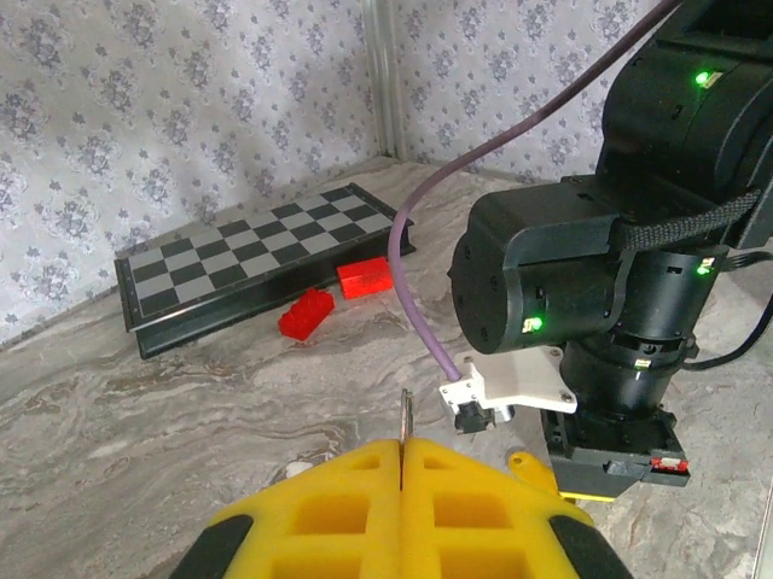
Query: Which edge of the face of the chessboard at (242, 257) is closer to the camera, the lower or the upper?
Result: Lower.
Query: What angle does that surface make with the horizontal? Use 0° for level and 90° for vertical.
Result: 0°.
